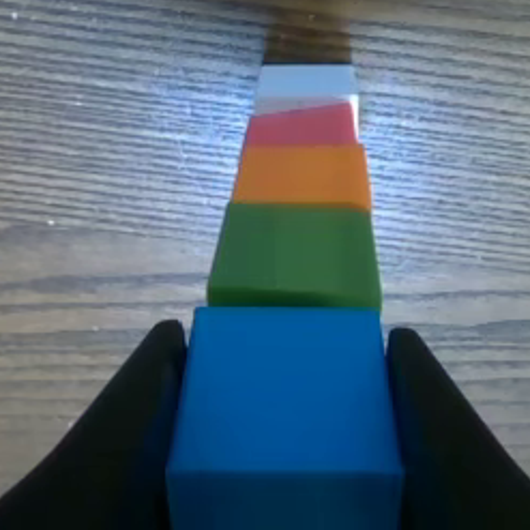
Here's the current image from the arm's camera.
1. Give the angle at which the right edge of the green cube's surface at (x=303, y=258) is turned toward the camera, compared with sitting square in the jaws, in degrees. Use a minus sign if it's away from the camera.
3
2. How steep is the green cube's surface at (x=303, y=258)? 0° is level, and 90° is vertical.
86 deg
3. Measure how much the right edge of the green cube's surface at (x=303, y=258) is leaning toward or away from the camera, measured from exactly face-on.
toward by 1 deg
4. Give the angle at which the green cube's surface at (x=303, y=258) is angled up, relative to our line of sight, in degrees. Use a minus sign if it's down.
54
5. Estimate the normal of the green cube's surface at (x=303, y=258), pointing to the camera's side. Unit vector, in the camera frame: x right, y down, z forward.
x=-0.04, y=-0.81, z=-0.59
